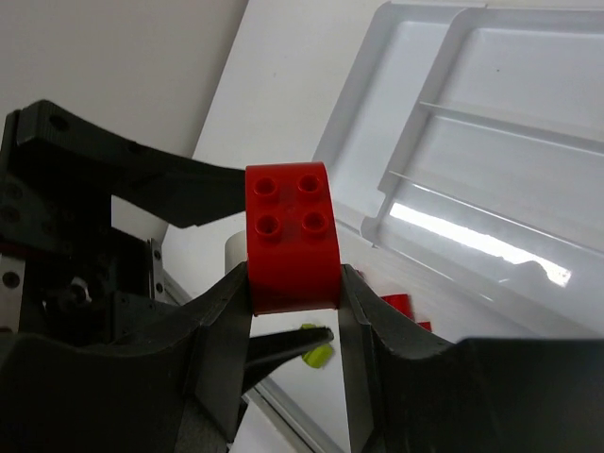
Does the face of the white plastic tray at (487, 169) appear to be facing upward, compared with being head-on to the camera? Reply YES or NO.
YES
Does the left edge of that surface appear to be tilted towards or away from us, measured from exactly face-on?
Away from us.
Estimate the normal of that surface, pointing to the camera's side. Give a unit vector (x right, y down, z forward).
(-0.65, -0.14, -0.74)
